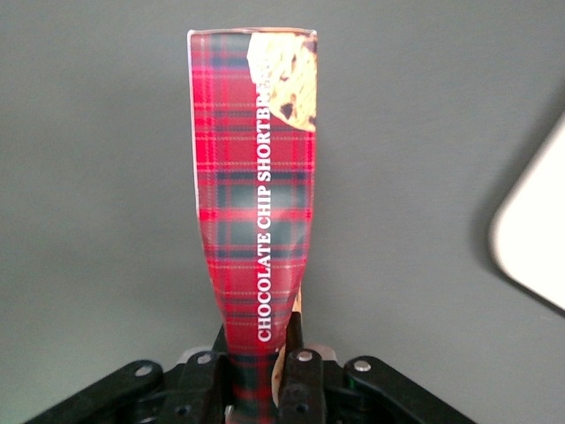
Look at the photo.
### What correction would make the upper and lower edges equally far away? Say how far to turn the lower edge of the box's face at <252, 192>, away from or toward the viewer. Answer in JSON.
{"turn": "toward", "degrees": 5}

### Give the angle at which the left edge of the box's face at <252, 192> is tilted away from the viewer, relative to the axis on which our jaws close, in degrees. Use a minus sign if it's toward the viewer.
0

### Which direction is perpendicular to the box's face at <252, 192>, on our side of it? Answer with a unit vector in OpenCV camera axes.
x=0.00, y=0.14, z=-0.99

